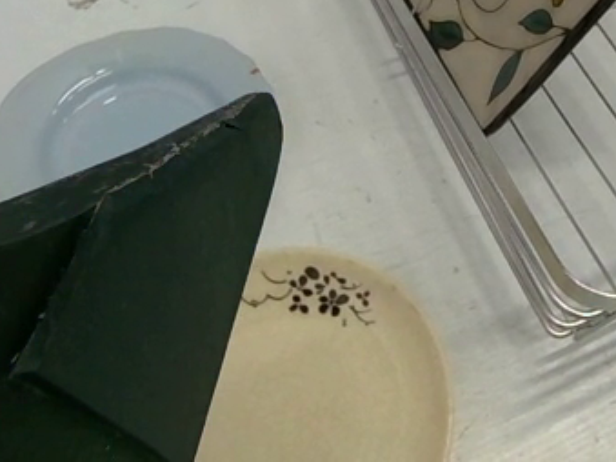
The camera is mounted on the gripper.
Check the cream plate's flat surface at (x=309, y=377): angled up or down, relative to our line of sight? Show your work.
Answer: Normal (right, down, forward): x=-0.11, y=-0.44, z=-0.89
Result: up
